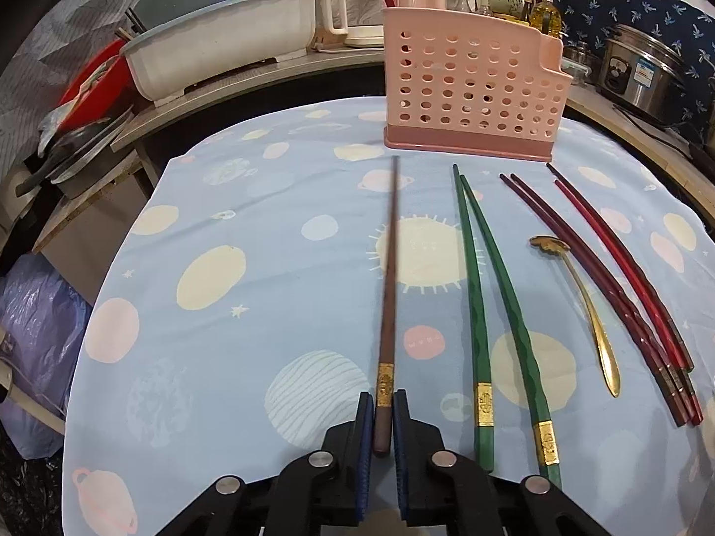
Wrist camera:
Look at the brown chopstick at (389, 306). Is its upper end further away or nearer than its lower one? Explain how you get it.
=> Ends: upper (395, 156); lower (381, 456)
Axis, lower to upper (right, down, forward): (0.10, -0.72, 0.69)
Result: Further away
